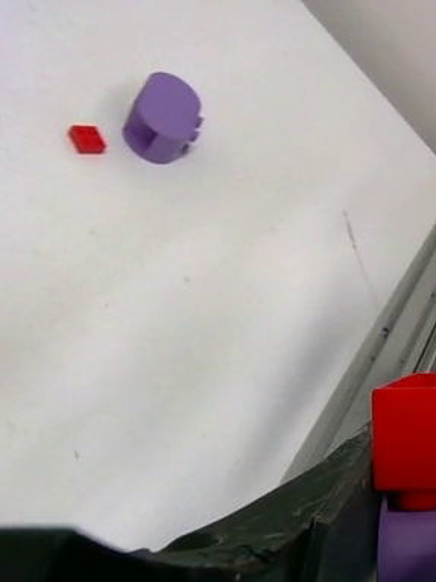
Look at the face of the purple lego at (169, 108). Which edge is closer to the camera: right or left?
left
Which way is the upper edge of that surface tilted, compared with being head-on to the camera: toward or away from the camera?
away
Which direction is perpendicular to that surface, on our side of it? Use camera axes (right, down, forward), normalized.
[0.41, -0.45, -0.80]
